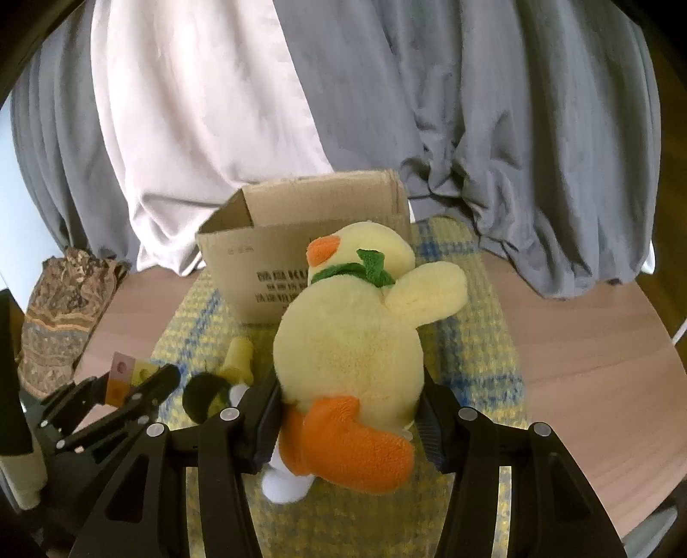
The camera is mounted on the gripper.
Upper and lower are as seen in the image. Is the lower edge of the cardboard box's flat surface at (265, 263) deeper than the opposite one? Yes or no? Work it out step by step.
Normal (right, down, forward): x=-0.09, y=0.66, z=-0.74
Result: Yes.
